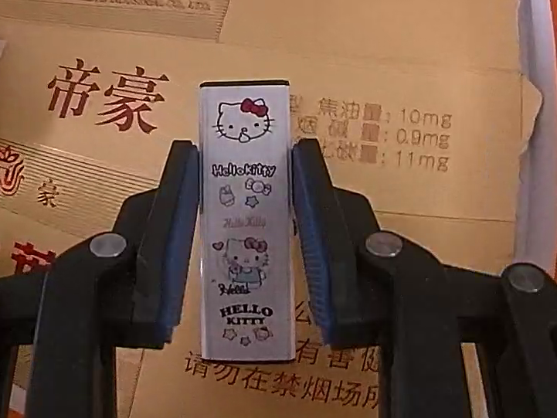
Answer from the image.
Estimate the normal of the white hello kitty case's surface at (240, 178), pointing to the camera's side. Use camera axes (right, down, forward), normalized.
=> [-0.01, 0.10, -0.99]
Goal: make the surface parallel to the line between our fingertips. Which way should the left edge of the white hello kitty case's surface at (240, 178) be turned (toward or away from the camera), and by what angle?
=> Turn it 5° toward the camera
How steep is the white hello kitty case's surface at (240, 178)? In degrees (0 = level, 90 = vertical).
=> 16°
